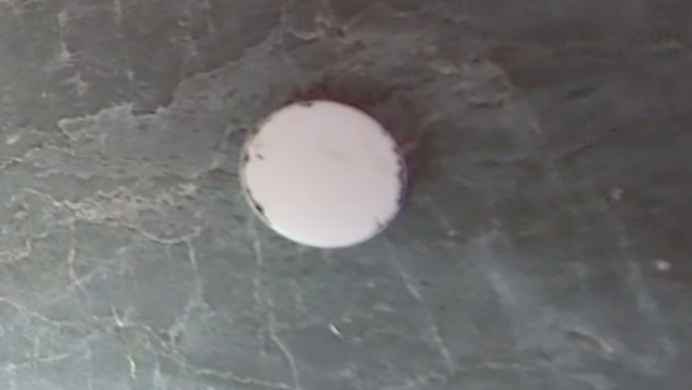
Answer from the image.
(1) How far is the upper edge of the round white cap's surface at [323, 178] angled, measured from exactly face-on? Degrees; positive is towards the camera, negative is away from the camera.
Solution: 1
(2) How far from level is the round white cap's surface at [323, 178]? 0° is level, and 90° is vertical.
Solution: 1°
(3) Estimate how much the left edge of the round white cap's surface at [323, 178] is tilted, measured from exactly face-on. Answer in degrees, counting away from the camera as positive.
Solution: -4
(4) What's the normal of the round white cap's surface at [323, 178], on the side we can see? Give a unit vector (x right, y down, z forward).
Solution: (0.09, 0.03, -1.00)
